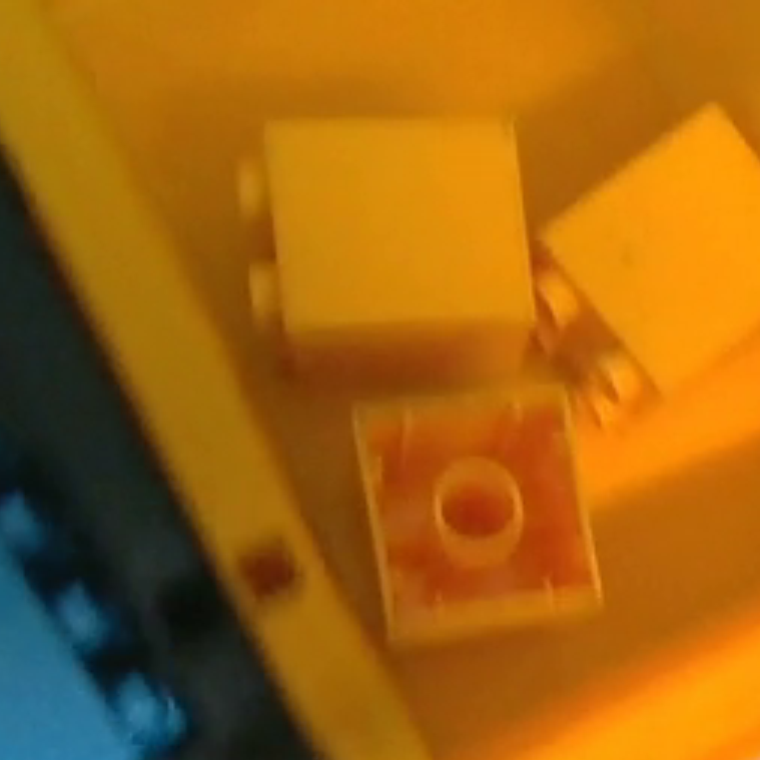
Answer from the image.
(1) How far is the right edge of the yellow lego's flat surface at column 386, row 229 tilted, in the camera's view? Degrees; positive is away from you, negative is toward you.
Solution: 0
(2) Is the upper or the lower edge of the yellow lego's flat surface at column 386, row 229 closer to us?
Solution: Lower.
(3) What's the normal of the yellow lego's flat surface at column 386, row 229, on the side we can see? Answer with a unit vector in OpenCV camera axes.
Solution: [-0.01, -0.29, -0.96]
